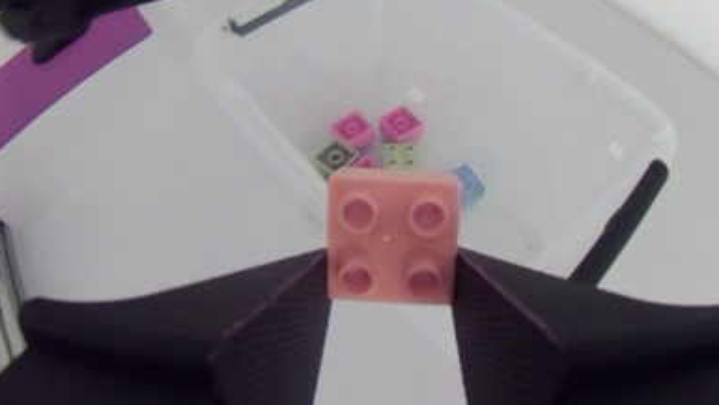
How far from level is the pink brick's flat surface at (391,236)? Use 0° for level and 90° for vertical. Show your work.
Normal (right, down, forward): x=-0.12, y=0.20, z=-0.97
Up: x=-0.07, y=-0.47, z=-0.88
Result: 40 deg
